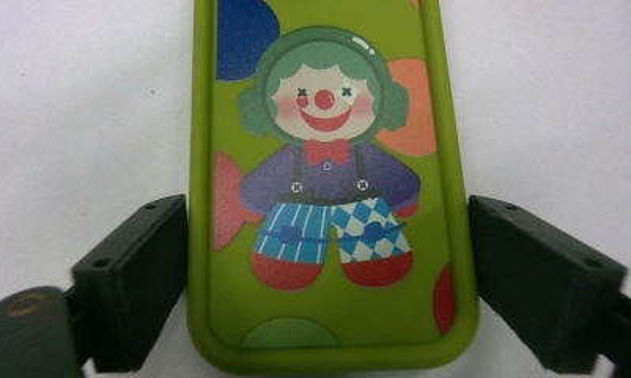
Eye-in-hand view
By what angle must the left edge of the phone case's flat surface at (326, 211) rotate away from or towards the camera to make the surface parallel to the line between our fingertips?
0 degrees
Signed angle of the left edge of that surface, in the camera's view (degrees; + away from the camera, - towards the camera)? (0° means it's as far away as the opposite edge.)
-4
